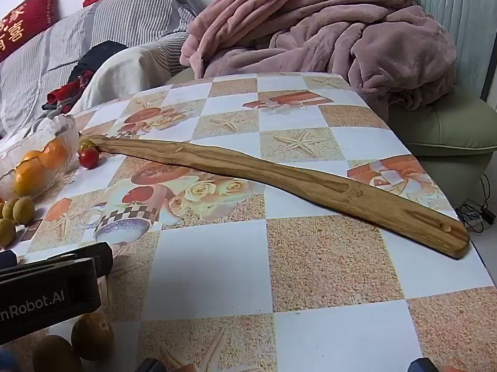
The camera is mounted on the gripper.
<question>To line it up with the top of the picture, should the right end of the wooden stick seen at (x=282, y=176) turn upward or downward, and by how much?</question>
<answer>turn it up by 15°</answer>
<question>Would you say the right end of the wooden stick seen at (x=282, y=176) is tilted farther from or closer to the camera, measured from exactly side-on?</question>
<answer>closer</answer>
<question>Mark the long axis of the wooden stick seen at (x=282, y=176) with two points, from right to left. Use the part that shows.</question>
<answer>(x=469, y=244) and (x=87, y=142)</answer>
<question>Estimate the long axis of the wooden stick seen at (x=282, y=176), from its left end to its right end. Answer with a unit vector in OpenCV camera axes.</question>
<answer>(0.83, 0.24, -0.50)</answer>
